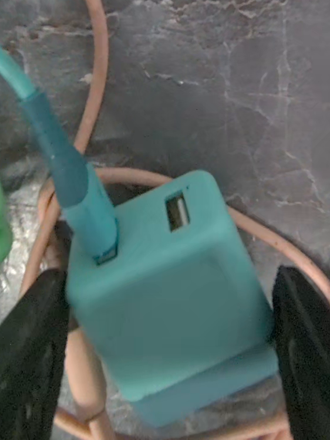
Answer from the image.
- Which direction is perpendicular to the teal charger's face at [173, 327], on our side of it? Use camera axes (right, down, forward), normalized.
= (0.06, 0.56, -0.83)
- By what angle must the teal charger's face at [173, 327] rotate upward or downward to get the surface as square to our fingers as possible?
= turn it down by 12 degrees
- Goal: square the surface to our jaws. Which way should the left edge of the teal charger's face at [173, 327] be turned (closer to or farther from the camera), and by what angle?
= turn it farther from the camera by 3 degrees
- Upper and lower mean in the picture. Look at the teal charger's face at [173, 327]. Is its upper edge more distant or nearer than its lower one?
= nearer
